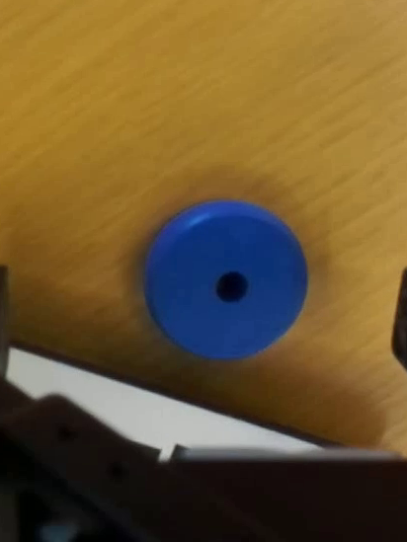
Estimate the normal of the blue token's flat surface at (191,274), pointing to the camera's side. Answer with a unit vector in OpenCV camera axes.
[0.18, 0.34, -0.92]
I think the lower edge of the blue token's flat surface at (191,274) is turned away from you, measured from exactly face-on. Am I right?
yep
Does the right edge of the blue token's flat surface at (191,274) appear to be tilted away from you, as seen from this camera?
yep
